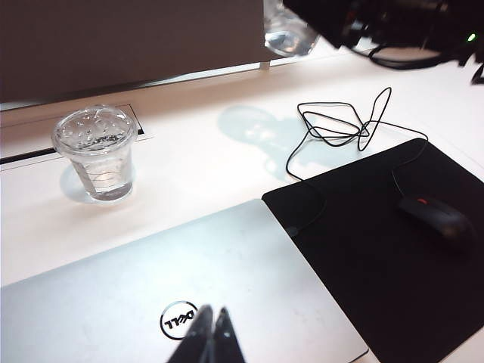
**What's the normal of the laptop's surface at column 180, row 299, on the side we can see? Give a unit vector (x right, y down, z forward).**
[0.08, -0.69, -0.72]

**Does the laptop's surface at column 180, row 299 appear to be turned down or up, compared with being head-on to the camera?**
Up.

